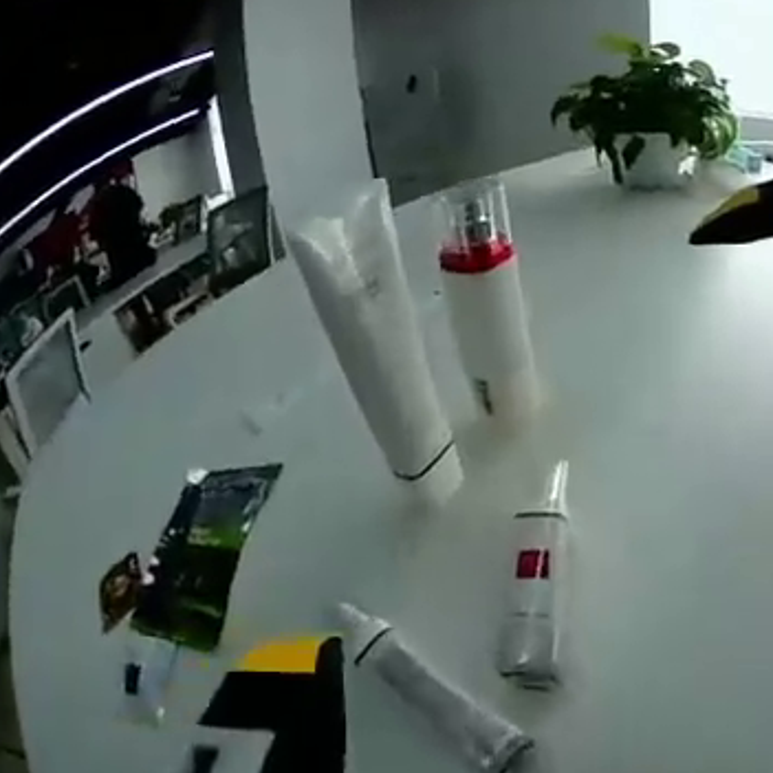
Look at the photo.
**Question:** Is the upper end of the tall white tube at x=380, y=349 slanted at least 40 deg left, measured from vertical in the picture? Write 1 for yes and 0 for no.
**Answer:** 0

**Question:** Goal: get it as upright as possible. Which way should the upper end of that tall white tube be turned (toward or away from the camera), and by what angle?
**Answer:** turn it 2 deg toward the camera

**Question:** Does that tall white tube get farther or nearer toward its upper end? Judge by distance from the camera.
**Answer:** nearer

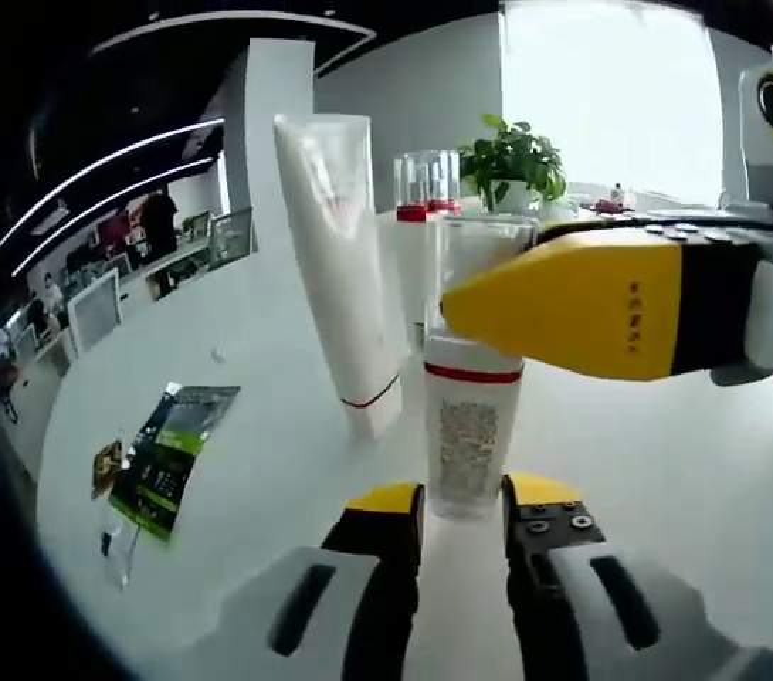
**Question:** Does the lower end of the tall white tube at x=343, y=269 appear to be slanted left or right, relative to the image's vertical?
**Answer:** right

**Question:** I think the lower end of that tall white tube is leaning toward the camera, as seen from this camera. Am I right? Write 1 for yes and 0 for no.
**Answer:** 0

